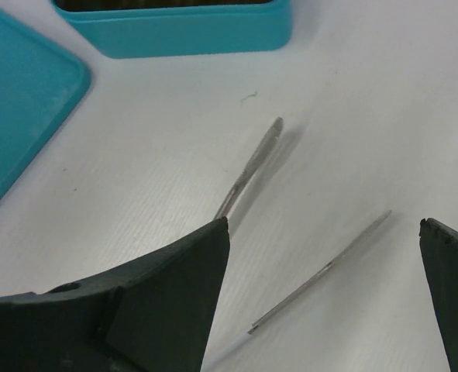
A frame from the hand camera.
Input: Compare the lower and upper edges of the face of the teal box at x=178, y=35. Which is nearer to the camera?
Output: The upper edge.
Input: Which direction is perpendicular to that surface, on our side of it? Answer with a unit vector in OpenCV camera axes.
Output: (0.04, 0.98, -0.19)
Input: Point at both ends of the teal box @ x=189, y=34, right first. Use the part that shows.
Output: x=293, y=30 and x=65, y=39
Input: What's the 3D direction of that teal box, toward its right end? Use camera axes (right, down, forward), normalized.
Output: (0.98, -0.07, -0.19)
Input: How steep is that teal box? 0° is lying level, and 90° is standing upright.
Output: 1 degree.
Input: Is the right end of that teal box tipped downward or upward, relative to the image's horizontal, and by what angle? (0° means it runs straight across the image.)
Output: 2 degrees upward.
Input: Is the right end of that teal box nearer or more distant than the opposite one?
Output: Nearer.
